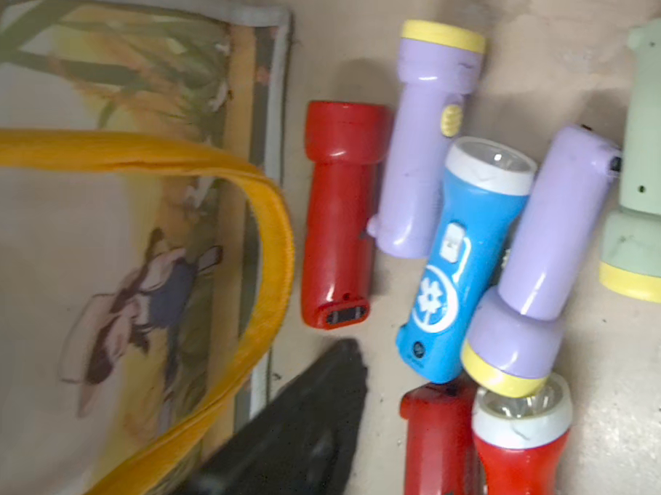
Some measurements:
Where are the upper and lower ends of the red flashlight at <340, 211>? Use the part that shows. <348, 102> and <331, 328>
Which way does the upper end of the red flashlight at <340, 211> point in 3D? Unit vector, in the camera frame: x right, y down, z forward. [0.02, -0.96, -0.28]
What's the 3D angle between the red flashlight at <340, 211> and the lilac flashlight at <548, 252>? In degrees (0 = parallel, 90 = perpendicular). 17°.
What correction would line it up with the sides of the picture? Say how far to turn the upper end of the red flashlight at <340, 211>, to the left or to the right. Turn it left by 4°.
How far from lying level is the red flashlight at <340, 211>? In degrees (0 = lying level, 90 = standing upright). 5°.
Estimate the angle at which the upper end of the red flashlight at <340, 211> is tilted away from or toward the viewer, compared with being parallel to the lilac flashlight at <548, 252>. Away by 3°.
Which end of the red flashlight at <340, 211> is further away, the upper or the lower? Lower.
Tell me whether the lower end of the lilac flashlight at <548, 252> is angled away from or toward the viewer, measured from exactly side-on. Away.
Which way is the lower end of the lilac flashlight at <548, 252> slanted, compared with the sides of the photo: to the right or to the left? Left.
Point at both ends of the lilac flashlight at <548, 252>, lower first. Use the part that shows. <496, 393> and <592, 130>
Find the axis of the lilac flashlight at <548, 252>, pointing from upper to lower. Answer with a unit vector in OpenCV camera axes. [-0.30, 0.89, 0.33]
